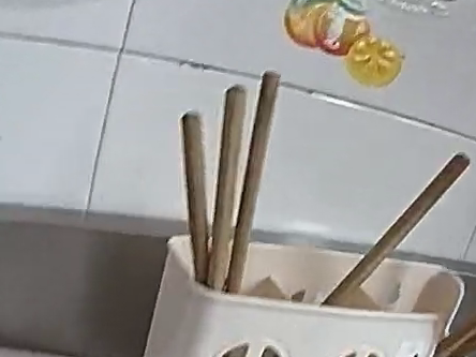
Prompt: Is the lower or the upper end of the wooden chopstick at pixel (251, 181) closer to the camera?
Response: upper

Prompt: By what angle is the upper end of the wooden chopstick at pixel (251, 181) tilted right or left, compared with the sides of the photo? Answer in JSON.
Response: {"direction": "right", "degrees": 10}

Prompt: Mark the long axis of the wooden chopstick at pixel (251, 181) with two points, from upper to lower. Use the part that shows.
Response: (272, 70) and (231, 292)

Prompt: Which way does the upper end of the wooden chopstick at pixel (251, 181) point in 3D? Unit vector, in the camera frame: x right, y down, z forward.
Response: (0.14, -0.86, -0.49)

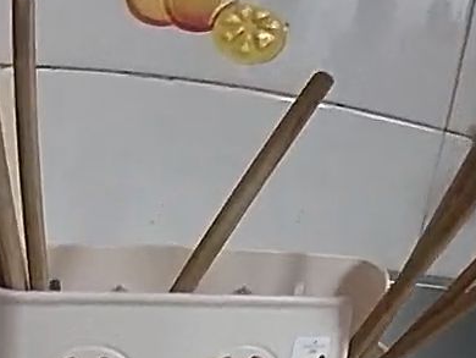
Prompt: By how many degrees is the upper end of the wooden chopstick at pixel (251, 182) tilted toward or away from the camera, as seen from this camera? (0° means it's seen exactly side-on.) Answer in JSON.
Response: {"direction": "toward", "degrees": 2}

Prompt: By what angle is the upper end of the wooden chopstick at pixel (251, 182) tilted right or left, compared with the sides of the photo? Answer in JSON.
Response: {"direction": "right", "degrees": 34}

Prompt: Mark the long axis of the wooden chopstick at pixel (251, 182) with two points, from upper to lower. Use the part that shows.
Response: (327, 73) and (178, 295)

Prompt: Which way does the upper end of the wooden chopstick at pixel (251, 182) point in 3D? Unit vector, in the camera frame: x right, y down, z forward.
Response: (0.54, -0.84, -0.03)

